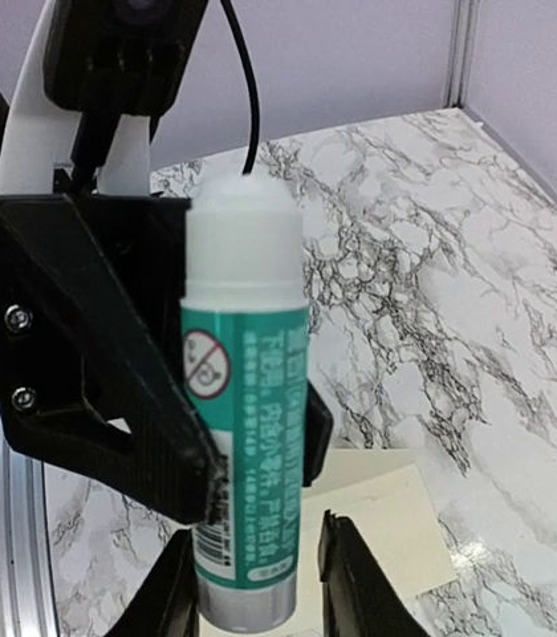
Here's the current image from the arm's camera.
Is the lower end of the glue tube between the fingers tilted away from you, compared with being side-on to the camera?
Yes
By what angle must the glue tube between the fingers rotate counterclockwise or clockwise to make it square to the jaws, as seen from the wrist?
Turn it 1° clockwise
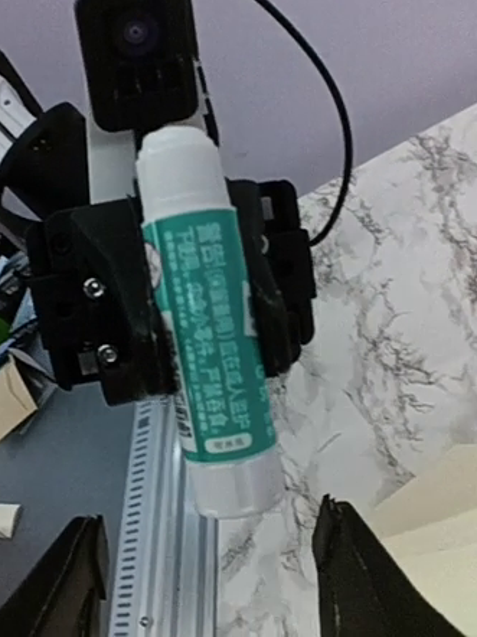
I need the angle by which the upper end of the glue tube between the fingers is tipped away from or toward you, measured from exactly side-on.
2° toward me
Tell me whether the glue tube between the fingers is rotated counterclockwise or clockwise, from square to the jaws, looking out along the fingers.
Counterclockwise
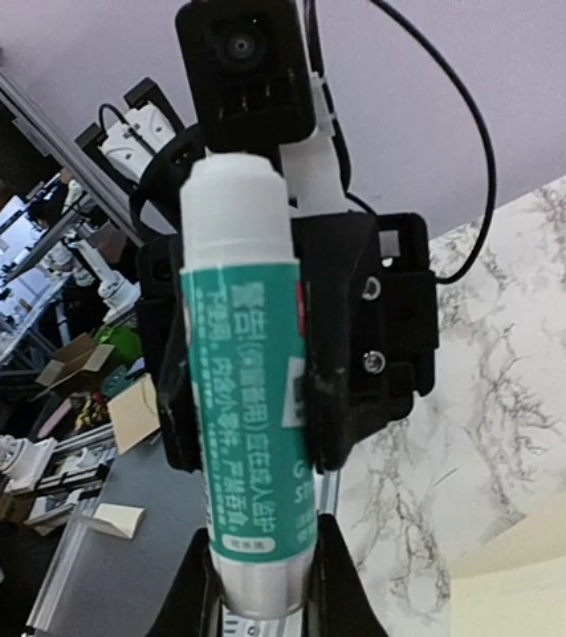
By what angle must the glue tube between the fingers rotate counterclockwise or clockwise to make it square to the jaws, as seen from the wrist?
Turn it 4° clockwise
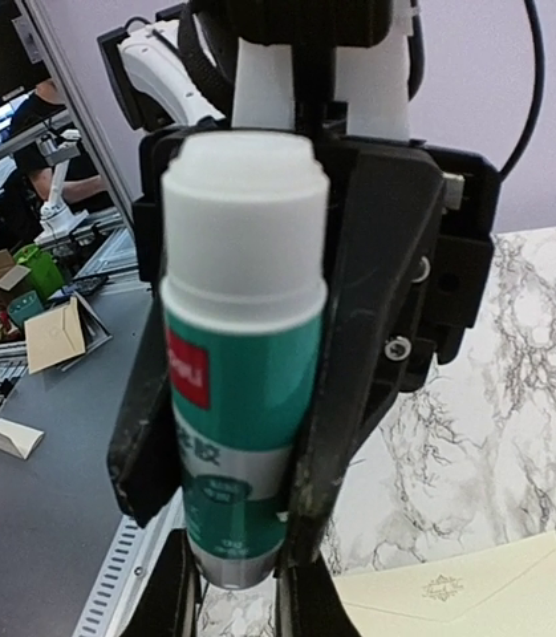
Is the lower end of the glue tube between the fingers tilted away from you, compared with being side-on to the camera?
Yes
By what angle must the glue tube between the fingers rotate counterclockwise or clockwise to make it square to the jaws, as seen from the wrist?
0°
